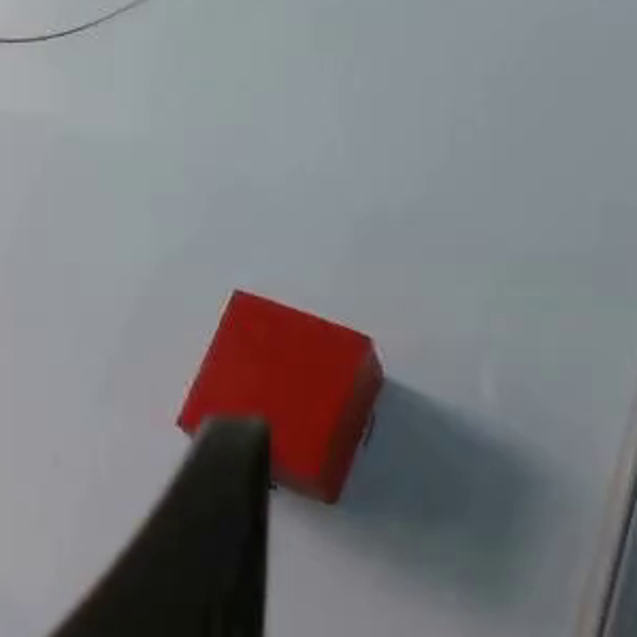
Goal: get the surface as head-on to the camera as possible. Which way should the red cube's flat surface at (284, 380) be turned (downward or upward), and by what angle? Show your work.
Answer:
Normal (right, down, forward): (-0.17, -0.28, -0.94)
Result: Turn it down by 14°
